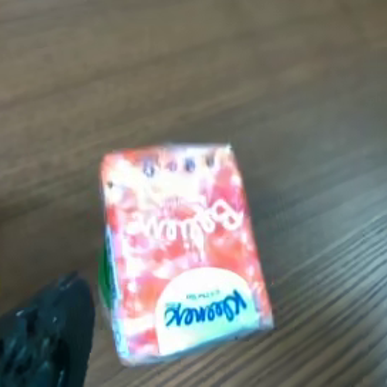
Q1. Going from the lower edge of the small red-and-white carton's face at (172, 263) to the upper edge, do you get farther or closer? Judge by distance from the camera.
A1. farther

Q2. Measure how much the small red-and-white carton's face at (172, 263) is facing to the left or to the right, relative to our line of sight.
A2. 9° to the right

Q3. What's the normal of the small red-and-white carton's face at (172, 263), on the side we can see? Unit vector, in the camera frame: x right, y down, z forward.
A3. x=0.19, y=-0.33, z=-0.93

